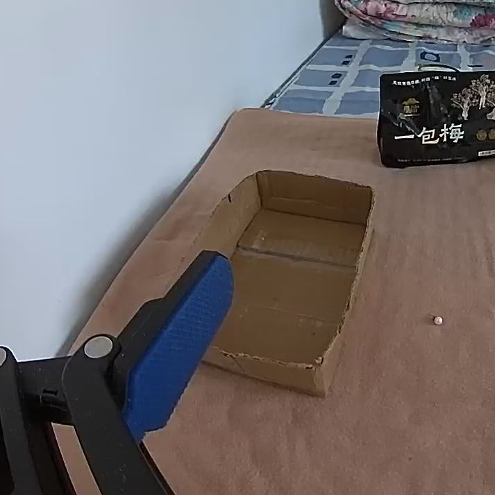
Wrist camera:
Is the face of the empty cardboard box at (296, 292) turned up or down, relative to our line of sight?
up

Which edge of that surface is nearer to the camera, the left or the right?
right

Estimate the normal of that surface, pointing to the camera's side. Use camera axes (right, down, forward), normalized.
(-0.17, -0.72, -0.68)

